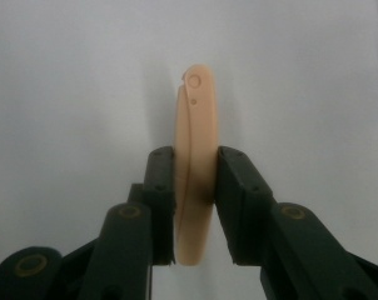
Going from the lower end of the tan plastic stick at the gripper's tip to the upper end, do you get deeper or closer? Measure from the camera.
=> Closer
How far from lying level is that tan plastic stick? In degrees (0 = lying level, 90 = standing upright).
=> 10 deg
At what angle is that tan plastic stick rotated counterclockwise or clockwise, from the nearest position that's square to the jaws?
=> 1 deg clockwise
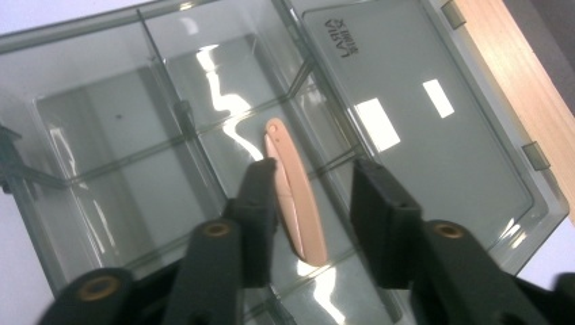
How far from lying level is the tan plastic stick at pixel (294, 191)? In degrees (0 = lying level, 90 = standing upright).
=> 4 deg
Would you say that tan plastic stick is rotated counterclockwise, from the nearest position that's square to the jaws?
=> Yes
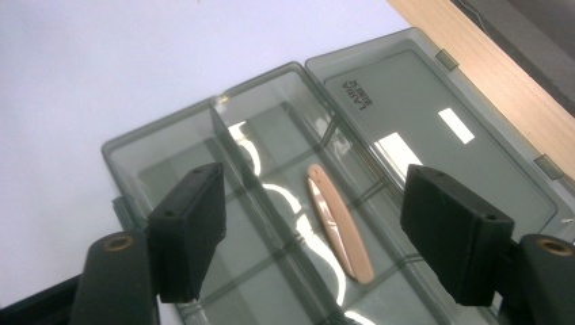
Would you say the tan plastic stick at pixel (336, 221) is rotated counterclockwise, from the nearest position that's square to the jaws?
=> Yes
